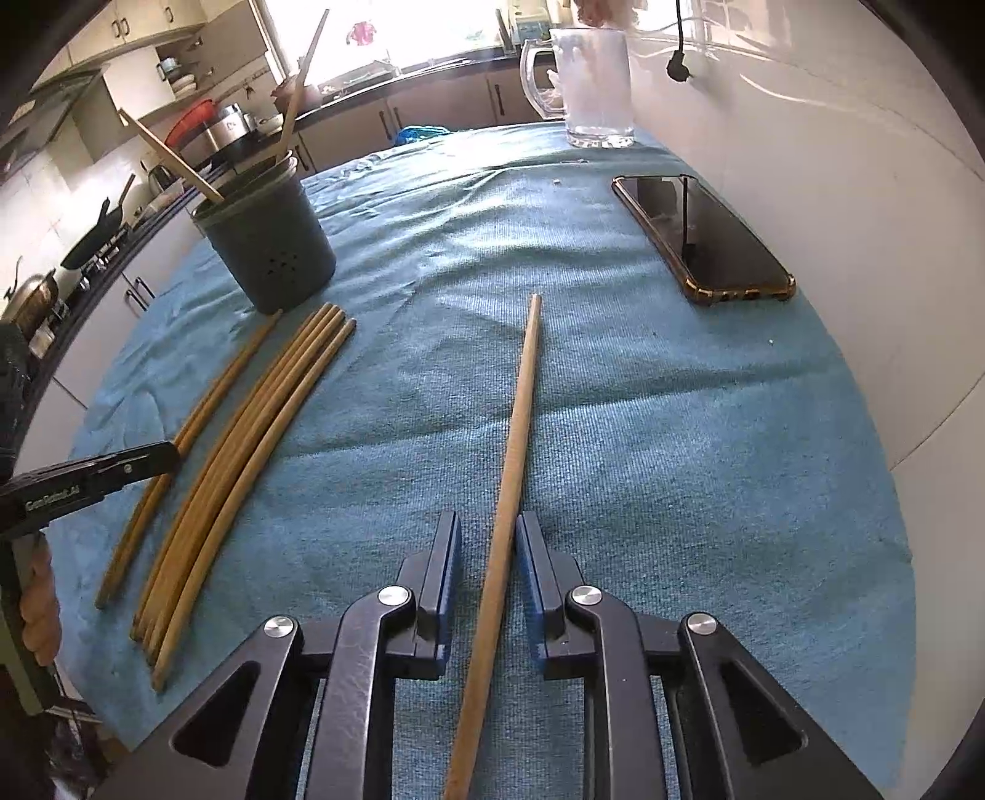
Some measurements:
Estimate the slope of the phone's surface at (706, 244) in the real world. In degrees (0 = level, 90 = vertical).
4 deg
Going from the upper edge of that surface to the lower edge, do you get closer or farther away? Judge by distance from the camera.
closer
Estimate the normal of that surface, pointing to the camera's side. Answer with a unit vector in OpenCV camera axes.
x=-0.23, y=-0.55, z=-0.80
